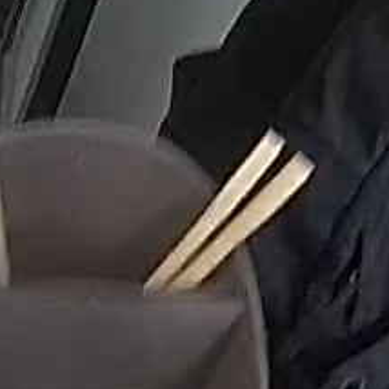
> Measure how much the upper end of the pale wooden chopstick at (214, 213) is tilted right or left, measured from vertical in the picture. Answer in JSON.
{"direction": "right", "degrees": 40}
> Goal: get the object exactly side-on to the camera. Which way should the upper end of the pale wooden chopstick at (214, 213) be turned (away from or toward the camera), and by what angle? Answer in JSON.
{"turn": "away", "degrees": 6}
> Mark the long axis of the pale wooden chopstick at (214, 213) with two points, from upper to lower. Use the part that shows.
(277, 135) and (149, 290)
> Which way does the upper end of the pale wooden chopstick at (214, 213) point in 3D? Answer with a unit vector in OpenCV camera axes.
x=0.64, y=-0.76, z=-0.10
